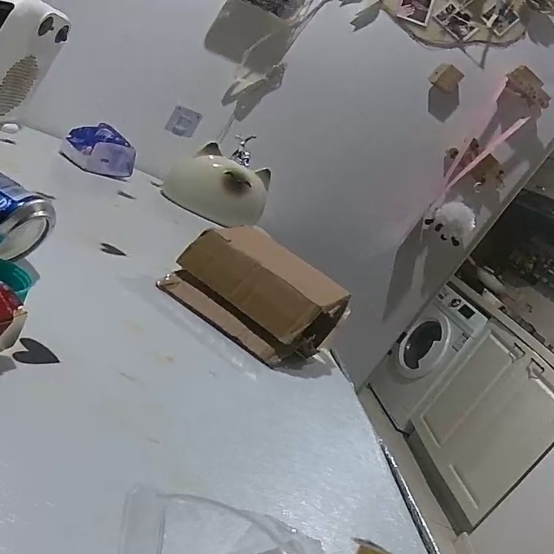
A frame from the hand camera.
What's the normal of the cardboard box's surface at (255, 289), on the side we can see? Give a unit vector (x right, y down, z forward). [-0.14, -0.41, -0.90]
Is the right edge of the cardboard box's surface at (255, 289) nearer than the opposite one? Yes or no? yes
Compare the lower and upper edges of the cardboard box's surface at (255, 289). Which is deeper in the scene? the upper edge
